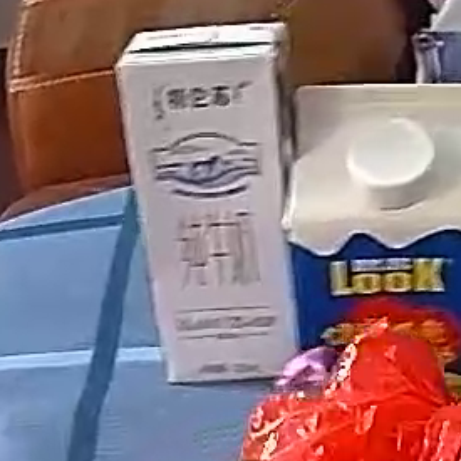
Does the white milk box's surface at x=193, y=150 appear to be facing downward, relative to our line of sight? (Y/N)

Y

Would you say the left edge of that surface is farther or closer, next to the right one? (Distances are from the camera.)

farther

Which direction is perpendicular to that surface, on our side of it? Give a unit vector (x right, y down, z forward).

(-0.12, 0.46, -0.88)

